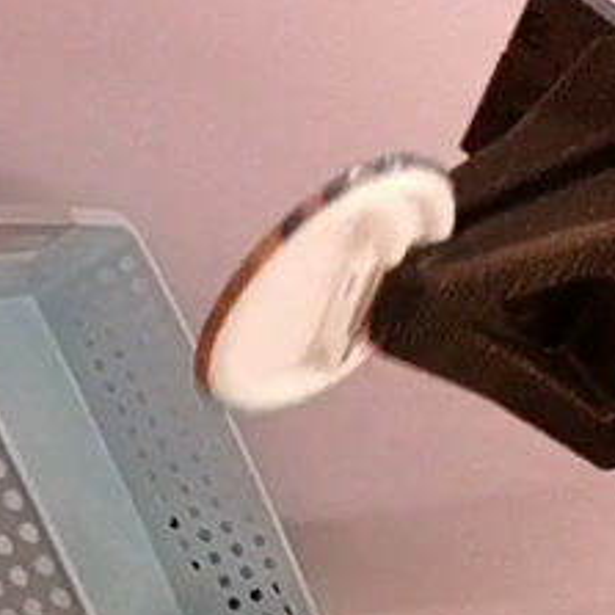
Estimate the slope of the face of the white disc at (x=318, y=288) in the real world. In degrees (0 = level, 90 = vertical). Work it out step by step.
Normal (right, down, forward): (0.63, 0.58, -0.52)
Up: (0.84, -0.45, -0.28)
Result: 65 degrees
